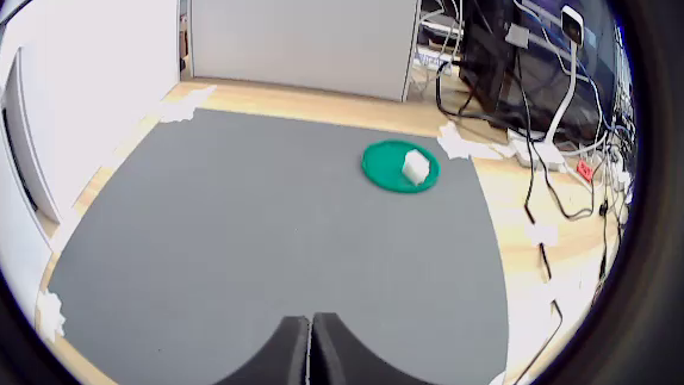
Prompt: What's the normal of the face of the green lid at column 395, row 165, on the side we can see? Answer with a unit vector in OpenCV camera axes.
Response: [0.11, -0.74, -0.66]

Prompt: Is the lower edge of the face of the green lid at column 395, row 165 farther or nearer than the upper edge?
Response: nearer

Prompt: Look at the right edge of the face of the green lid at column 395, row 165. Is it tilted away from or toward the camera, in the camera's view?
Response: away

